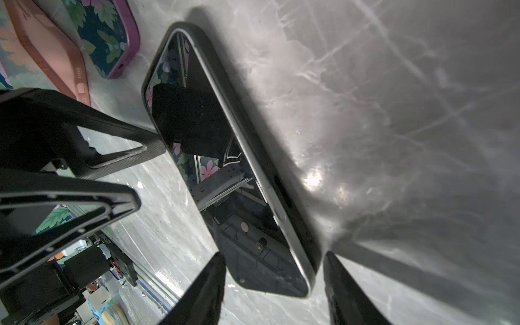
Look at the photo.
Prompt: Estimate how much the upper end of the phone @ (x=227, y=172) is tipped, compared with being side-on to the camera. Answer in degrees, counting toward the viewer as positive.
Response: -3

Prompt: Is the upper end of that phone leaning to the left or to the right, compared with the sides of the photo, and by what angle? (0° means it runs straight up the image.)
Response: 27° left

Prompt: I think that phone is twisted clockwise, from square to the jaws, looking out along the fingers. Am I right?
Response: no

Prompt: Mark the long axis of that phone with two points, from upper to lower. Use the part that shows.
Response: (x=155, y=29) and (x=295, y=306)

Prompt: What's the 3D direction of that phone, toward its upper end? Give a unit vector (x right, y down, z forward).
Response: x=-0.48, y=-0.88, z=0.00

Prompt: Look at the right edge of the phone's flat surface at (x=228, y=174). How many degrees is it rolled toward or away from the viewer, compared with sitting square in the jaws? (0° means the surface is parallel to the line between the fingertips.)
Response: 32° toward

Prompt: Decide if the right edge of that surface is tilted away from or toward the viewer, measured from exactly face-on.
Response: toward

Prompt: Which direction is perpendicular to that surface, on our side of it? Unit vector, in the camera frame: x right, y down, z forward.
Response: x=-0.57, y=0.31, z=-0.76

